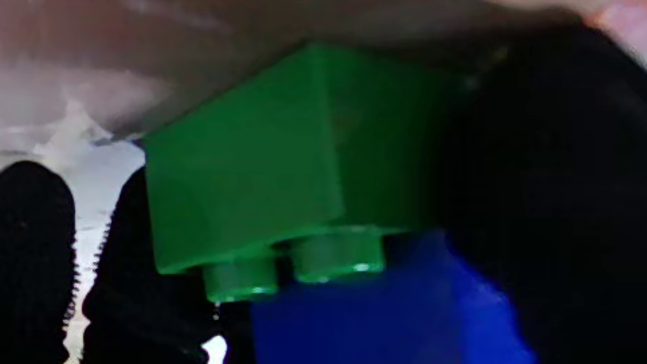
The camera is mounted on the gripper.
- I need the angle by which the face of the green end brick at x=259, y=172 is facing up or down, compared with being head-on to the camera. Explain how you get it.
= Normal (right, down, forward): x=-0.62, y=-0.05, z=-0.78
Result: up by 4°
